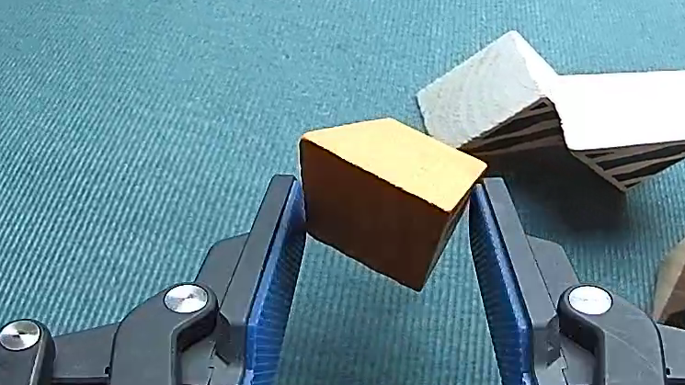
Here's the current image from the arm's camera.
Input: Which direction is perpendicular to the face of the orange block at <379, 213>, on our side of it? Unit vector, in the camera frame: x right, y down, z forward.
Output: [-0.49, 0.69, -0.53]
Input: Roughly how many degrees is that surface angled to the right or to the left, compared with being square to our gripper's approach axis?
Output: 28° left
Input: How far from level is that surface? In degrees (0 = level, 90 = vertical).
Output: 85°
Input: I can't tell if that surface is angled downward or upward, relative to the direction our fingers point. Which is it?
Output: Down
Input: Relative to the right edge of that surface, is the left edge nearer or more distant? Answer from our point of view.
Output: More distant
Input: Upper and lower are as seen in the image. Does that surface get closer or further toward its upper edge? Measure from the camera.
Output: Closer
